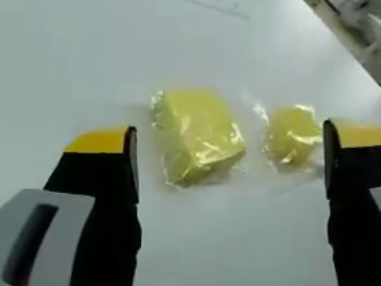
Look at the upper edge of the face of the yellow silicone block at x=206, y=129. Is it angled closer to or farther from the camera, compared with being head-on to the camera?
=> farther from the camera
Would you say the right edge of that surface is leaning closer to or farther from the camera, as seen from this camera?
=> farther from the camera
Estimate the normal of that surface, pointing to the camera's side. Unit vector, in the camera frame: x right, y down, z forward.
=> x=0.49, y=-0.46, z=-0.74
